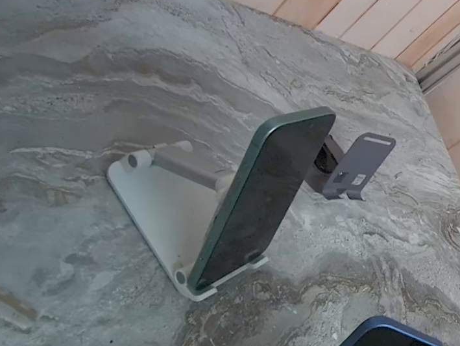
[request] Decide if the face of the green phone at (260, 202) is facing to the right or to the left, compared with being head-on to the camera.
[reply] to the right
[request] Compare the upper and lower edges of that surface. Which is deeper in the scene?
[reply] the lower edge
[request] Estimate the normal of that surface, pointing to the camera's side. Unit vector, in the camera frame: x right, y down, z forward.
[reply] (0.63, 0.63, -0.45)
